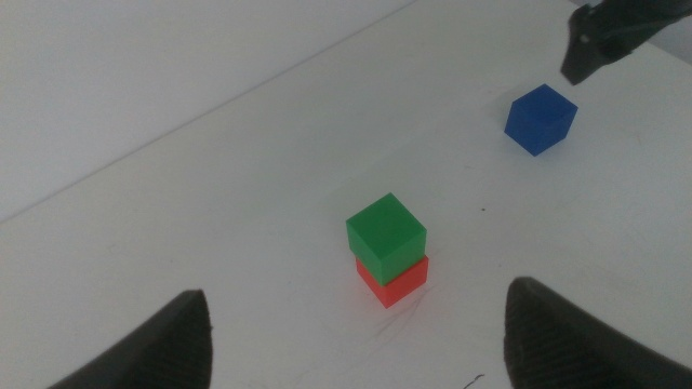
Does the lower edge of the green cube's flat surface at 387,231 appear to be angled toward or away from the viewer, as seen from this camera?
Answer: Toward
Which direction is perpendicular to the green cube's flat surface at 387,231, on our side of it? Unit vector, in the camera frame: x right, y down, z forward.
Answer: (-0.08, -0.53, -0.85)
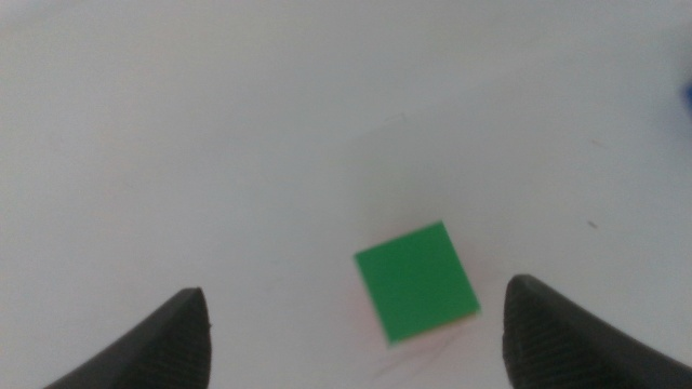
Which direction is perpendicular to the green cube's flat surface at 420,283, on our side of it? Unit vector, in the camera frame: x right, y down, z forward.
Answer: (-0.11, -0.16, -0.98)
